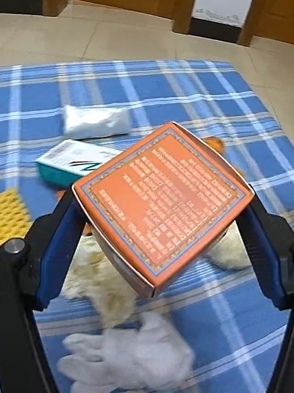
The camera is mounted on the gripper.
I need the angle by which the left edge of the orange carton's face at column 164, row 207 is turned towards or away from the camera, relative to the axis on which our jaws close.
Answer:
towards by 2°
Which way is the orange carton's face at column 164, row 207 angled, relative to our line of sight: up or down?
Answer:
up
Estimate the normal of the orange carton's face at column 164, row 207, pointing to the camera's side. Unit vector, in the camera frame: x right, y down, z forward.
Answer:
(0.01, -0.36, -0.93)
